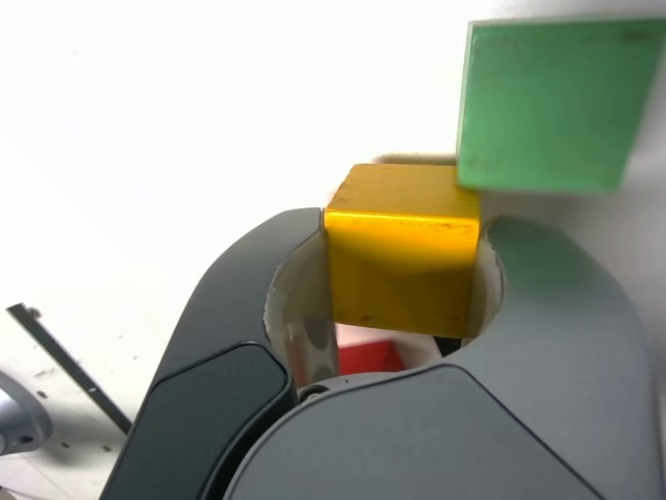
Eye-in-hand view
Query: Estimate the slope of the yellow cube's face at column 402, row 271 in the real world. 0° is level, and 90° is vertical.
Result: 2 deg
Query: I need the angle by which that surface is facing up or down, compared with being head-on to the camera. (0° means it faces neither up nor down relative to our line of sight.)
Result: 31 deg down
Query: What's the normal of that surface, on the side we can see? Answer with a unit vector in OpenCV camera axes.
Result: x=-0.26, y=0.47, z=-0.84
